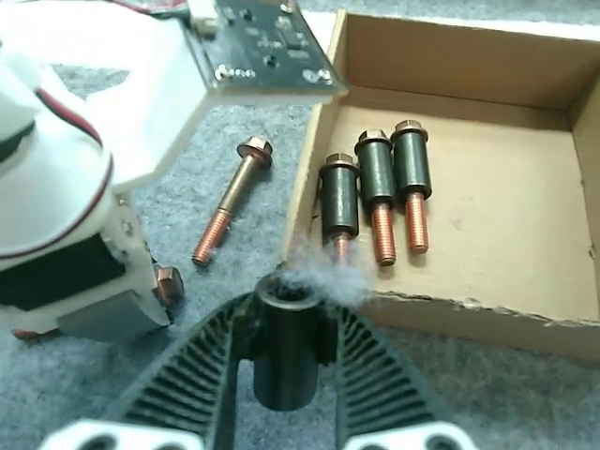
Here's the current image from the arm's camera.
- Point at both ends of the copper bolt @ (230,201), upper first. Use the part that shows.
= (263,138) and (197,264)
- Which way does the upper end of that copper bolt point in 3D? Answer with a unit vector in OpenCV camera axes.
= x=0.37, y=-0.85, z=0.37
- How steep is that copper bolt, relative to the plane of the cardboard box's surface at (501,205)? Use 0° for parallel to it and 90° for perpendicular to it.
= 4°.
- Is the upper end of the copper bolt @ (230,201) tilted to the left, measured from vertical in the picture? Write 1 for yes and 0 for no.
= 0
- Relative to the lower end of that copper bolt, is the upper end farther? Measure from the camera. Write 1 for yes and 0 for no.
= 1
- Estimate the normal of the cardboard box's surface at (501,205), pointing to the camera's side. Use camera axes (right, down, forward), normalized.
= x=-0.03, y=-0.48, z=-0.87
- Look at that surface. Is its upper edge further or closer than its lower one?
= Further.
